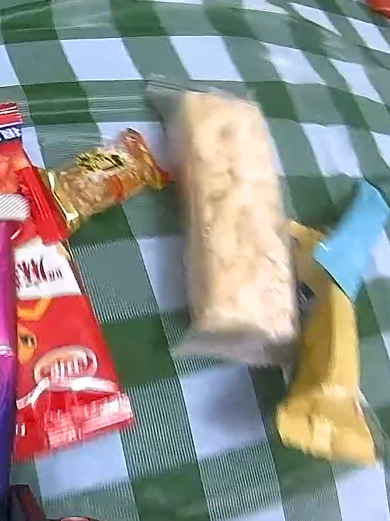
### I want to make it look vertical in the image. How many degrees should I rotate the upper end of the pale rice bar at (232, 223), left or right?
Turn it 7° right

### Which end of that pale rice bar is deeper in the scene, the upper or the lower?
Upper

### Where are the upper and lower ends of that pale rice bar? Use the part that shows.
(208, 81) and (242, 367)

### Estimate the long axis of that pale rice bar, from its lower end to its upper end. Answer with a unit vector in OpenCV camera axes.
(-0.05, -0.93, 0.36)

